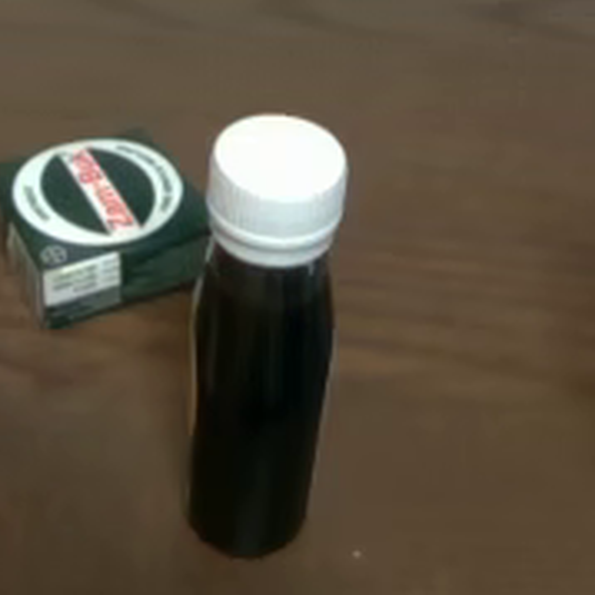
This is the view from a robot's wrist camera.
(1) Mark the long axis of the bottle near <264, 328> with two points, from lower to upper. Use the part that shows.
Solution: <249, 557> and <278, 116>
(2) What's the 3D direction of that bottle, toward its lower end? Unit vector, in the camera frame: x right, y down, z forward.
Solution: x=-0.07, y=0.81, z=0.58
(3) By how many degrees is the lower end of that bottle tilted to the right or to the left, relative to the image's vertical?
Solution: left by 4 degrees
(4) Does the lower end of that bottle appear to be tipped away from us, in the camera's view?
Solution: yes
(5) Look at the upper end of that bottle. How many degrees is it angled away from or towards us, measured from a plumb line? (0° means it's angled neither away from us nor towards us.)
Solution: away by 7 degrees
